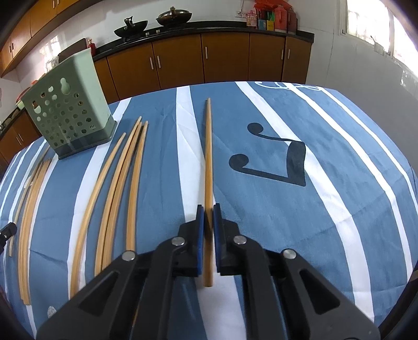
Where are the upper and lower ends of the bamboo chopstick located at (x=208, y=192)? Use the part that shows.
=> (x=208, y=98) and (x=208, y=286)
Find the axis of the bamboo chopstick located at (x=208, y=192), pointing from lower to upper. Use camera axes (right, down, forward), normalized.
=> [0.00, -0.78, 0.63]
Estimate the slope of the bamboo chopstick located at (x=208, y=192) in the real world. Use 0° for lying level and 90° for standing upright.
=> 1°
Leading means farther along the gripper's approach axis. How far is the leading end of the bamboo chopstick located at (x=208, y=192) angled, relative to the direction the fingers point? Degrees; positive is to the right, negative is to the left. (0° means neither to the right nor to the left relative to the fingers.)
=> 0
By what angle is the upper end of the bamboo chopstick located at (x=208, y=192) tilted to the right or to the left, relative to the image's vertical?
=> 0°
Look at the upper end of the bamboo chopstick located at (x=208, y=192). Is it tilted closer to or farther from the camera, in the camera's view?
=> farther from the camera
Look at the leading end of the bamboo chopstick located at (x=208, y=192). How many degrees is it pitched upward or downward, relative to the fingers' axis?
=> 37° upward
